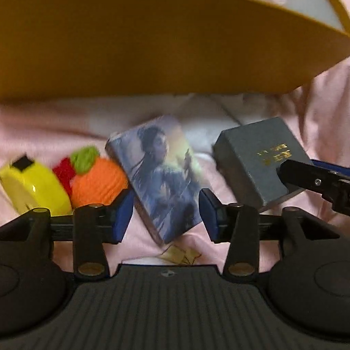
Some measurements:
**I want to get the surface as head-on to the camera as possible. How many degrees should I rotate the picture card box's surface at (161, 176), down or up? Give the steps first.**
Normal (right, down, forward): [0.43, -0.11, -0.90]
Result: Turn it 7 degrees down.

